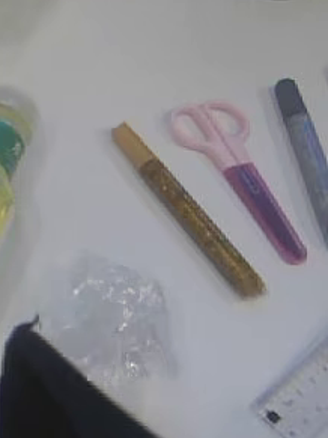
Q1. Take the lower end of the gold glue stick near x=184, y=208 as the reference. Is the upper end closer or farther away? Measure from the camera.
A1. farther away

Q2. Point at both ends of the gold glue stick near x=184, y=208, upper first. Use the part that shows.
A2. x=116, y=128 and x=257, y=296

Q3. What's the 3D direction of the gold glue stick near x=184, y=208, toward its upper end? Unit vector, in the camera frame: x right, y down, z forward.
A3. [-0.56, -0.76, 0.32]

